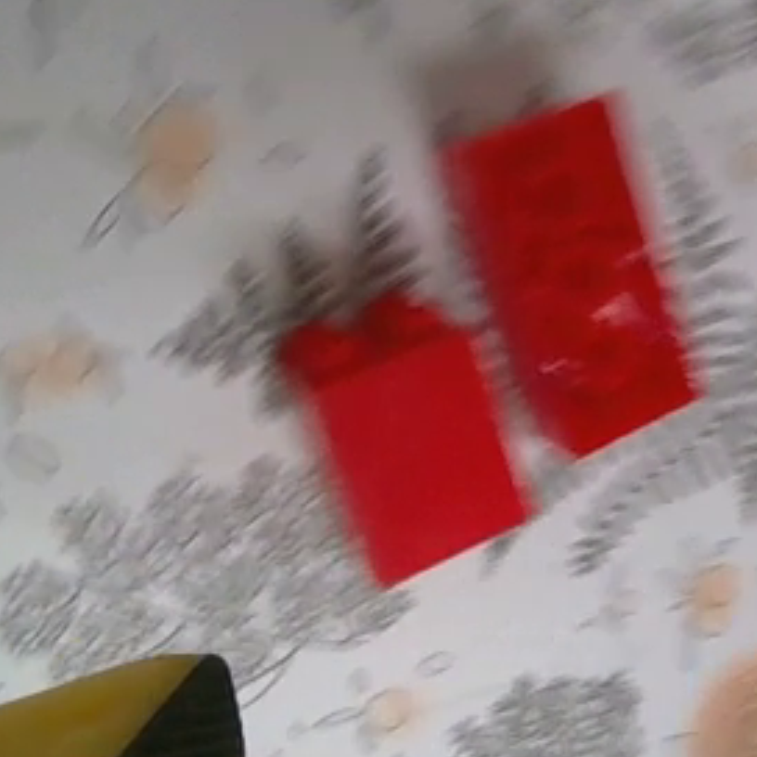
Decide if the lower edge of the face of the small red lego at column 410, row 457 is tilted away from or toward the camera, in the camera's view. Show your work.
Normal (right, down, forward): [0.23, 0.19, -0.95]
Result: Away from the camera
